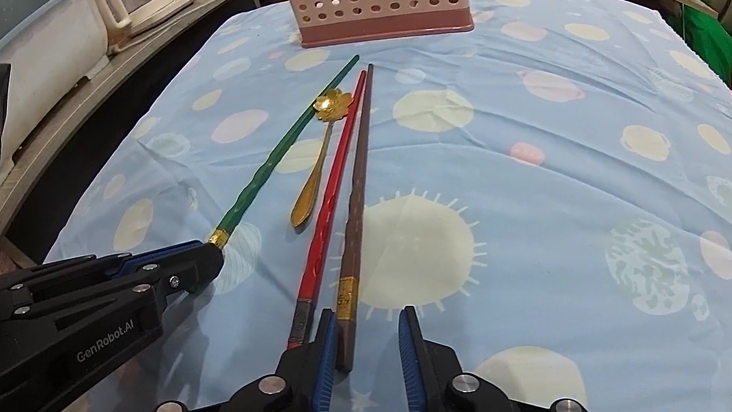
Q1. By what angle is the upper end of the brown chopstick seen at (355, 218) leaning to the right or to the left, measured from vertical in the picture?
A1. Right by 5°

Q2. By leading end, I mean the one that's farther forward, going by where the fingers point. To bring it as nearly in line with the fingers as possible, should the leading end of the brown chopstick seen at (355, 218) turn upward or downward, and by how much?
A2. Turn it down by 39°

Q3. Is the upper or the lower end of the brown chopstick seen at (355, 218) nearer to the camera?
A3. Lower

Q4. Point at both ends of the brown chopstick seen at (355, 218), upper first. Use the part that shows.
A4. (370, 65) and (342, 373)

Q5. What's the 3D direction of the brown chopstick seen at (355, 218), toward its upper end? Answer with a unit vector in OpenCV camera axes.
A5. (0.05, -0.75, 0.66)

